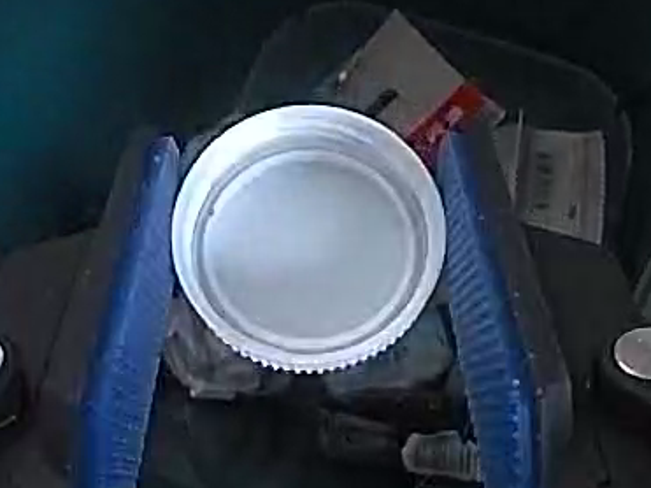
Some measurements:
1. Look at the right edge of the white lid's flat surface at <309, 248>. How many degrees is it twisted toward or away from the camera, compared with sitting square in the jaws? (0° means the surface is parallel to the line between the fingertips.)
toward the camera by 7°
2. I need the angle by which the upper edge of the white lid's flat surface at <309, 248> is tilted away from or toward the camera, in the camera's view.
away from the camera by 3°
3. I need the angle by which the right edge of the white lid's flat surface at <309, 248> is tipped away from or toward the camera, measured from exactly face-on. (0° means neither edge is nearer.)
toward the camera by 6°
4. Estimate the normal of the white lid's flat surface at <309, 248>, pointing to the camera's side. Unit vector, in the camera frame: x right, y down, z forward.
[-0.10, -0.06, -0.99]
